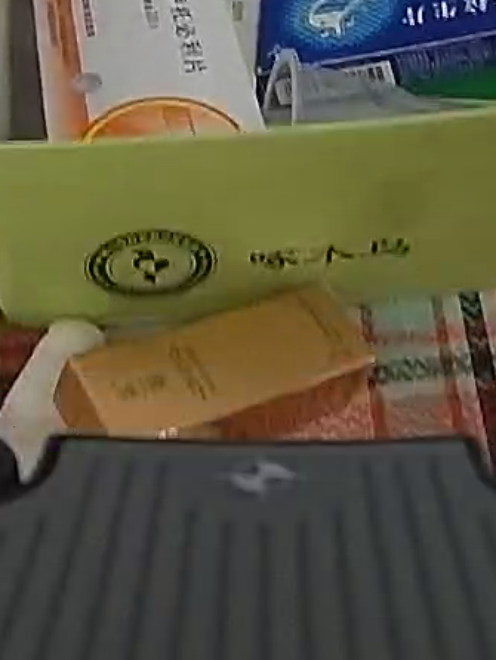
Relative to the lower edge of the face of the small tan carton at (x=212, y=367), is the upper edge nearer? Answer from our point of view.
No

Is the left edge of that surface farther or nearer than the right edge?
Nearer

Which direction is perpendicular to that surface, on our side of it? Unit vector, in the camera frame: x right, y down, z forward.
(0.21, -0.57, -0.79)

